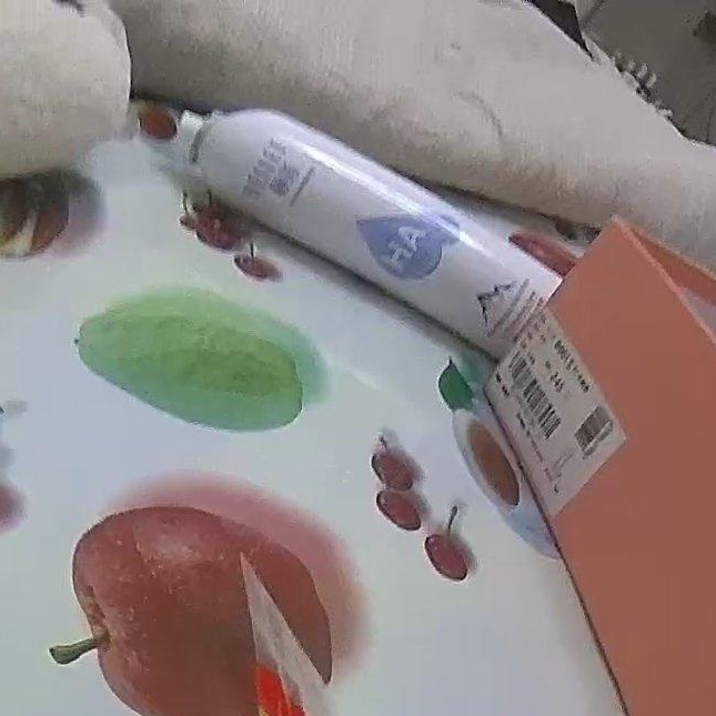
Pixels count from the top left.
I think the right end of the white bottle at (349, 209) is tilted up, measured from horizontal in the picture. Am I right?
No

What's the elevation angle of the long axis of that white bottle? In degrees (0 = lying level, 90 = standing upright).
1°

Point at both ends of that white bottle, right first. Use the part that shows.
(529, 324) and (160, 112)

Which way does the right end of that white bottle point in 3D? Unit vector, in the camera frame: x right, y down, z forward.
(0.85, 0.53, 0.05)

